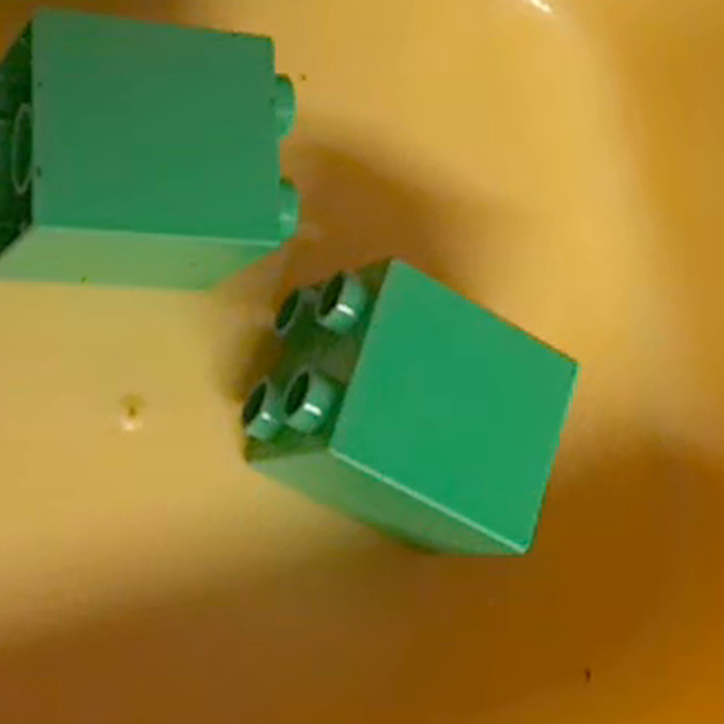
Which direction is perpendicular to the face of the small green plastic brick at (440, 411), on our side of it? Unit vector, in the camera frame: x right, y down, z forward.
[0.47, -0.12, -0.88]

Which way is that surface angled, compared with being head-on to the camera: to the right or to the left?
to the right

